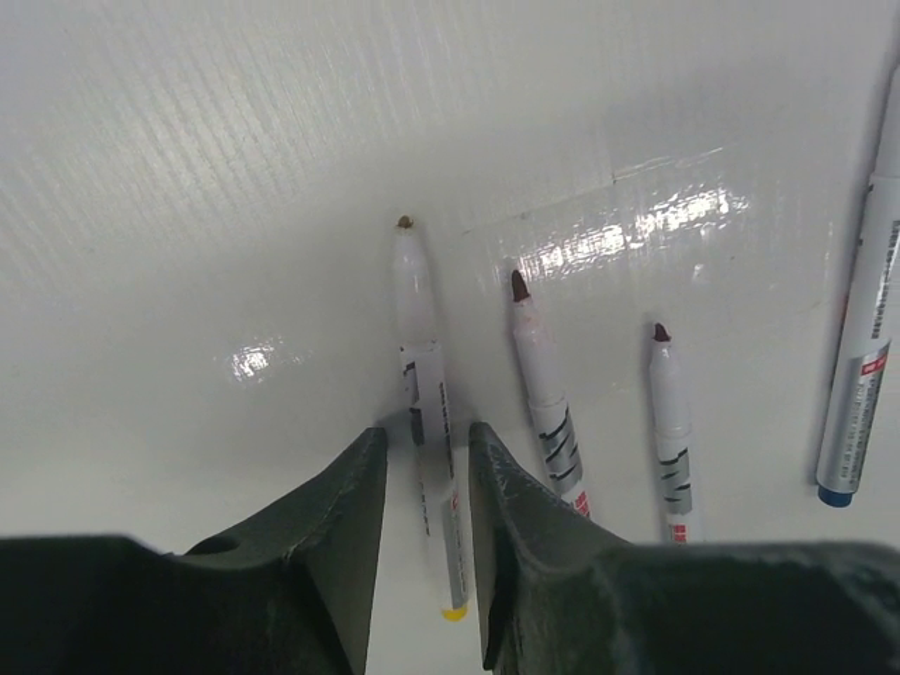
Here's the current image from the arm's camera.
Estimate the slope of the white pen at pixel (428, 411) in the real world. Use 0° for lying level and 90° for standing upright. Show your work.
Ends: lower (453, 621); upper (405, 216)
Axis, upper to lower (right, down, forward): [0.08, 0.90, 0.44]
Up: [0.05, 0.46, -0.89]
Result: 2°.

